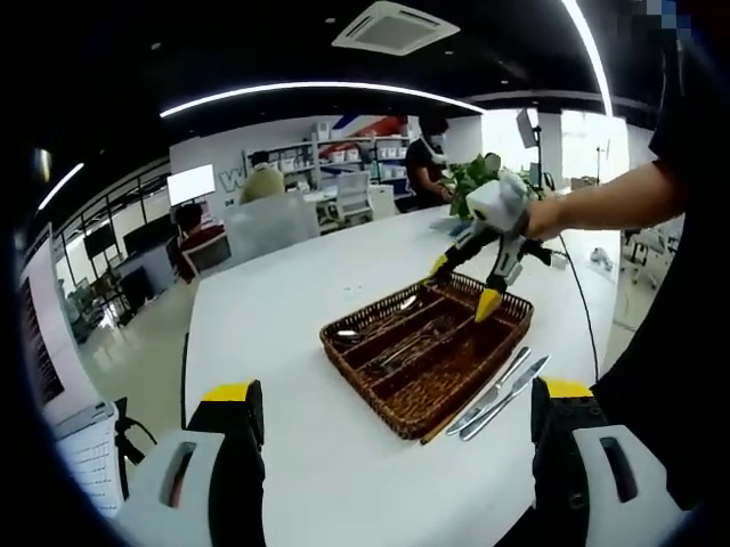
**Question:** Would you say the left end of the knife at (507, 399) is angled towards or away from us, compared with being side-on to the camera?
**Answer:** towards us

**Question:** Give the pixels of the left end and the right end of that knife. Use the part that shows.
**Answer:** (461, 438) and (547, 354)

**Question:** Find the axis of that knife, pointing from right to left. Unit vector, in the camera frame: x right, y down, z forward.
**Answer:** (-0.89, 0.29, -0.36)

